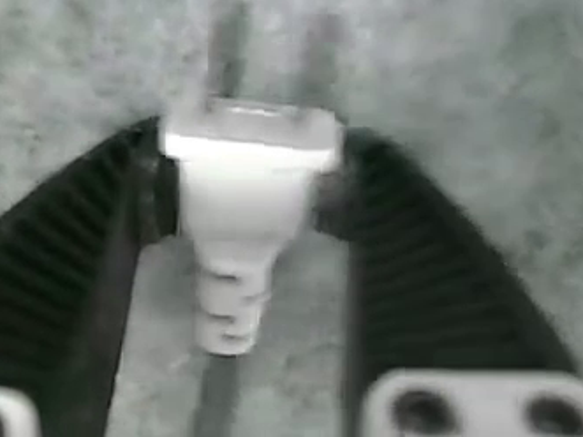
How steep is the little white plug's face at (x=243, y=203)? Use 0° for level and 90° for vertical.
9 degrees.
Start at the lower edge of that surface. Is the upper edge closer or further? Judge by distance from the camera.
Closer.
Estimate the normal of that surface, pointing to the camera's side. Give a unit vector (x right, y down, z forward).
x=0.02, y=0.65, z=-0.76
